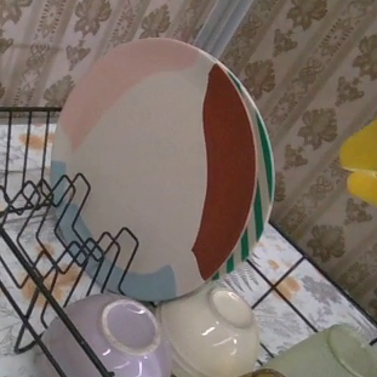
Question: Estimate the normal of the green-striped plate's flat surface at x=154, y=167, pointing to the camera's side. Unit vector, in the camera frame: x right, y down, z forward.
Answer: x=-0.52, y=-0.01, z=-0.86

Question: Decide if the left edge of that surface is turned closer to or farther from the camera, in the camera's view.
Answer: farther

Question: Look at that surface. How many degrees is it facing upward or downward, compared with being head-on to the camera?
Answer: 3° up

